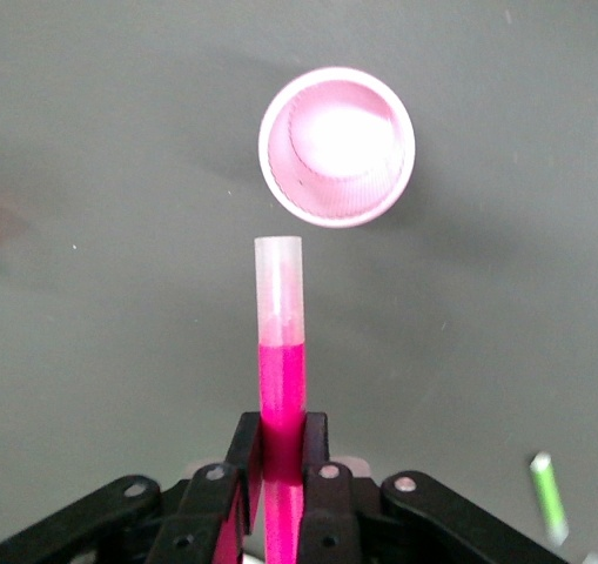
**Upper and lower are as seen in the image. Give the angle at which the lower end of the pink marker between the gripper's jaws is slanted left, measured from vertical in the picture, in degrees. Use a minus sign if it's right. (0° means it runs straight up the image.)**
-1

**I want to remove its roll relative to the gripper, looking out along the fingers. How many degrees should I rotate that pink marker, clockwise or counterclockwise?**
0 deg

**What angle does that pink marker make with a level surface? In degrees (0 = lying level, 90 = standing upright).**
25 deg

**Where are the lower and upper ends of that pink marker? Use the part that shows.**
x=285, y=563 and x=279, y=237

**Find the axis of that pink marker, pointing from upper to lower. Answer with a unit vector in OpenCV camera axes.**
[0.01, 1.00, 0.03]

